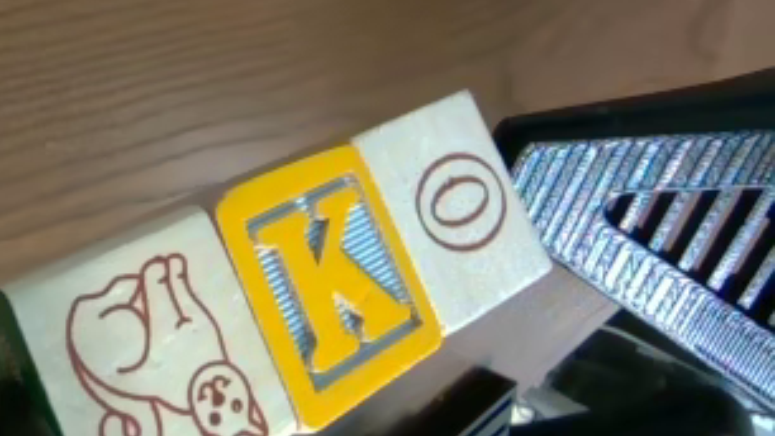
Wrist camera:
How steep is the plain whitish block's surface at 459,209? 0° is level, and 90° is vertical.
32 degrees
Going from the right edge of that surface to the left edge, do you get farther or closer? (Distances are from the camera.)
closer
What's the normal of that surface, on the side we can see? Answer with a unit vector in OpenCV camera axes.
[0.70, -0.12, -0.70]
